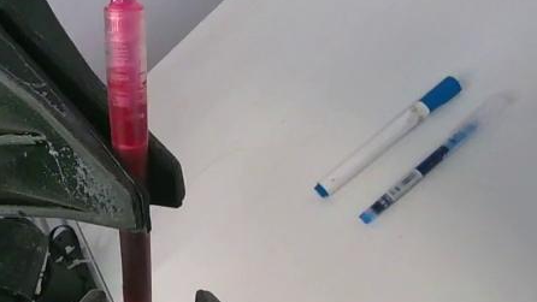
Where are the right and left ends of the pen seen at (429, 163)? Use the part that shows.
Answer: (508, 93) and (363, 222)
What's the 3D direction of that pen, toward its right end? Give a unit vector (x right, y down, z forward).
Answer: (0.72, -0.67, 0.20)
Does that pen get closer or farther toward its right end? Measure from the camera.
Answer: farther
